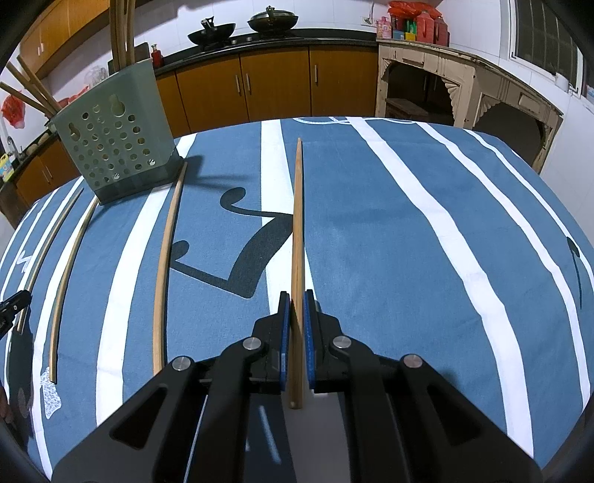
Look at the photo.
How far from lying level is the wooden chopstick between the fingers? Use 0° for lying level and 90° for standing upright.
1 deg
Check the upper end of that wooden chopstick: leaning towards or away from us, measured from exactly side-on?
away from us
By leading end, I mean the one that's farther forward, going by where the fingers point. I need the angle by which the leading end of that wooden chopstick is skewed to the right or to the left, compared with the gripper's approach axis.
to the right by 1 deg
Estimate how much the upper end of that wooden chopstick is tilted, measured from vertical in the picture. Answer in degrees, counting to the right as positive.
1
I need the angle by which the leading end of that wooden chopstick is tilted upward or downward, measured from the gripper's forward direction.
upward by 34 deg
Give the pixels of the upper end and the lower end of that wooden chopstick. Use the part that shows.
(x=299, y=138) and (x=295, y=408)
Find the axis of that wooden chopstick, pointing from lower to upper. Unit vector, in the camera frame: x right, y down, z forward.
(0.01, -0.76, 0.65)
